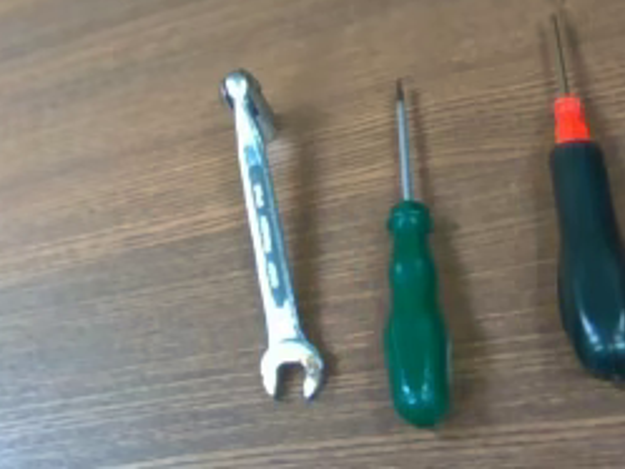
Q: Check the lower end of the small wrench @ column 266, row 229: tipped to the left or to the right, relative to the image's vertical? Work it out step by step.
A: Ends: lower column 295, row 402; upper column 240, row 70
Result: right
